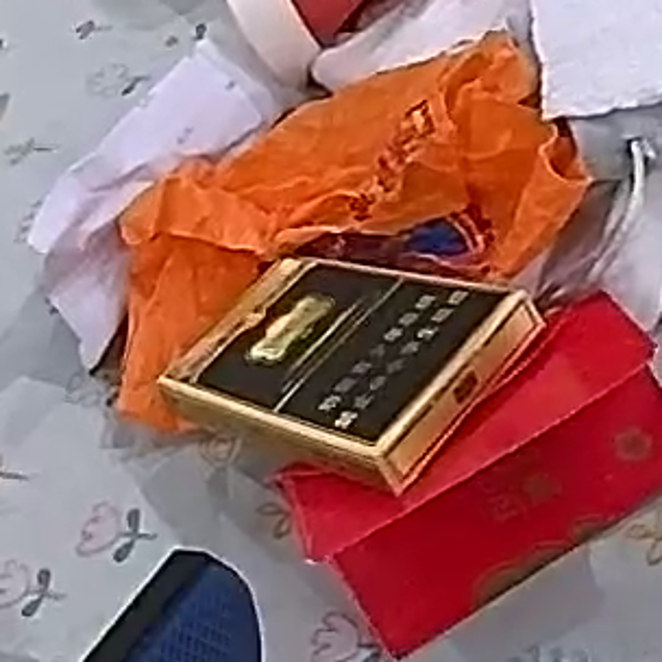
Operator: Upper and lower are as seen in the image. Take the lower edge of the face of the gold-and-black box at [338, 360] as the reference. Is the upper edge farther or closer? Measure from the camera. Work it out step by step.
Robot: Normal (right, down, forward): (-0.46, -0.74, -0.49)
Result: Farther
